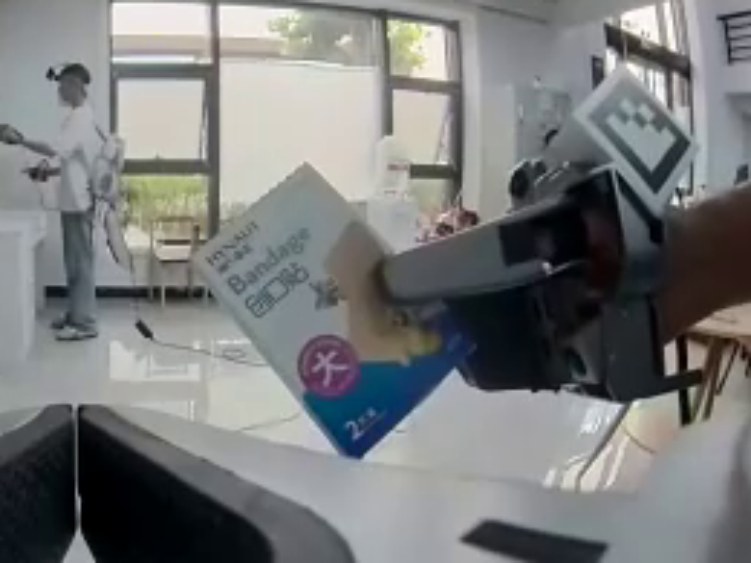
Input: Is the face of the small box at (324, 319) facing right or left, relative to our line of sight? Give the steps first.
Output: Normal (right, down, forward): [0.32, -0.14, -0.94]
Result: Right.
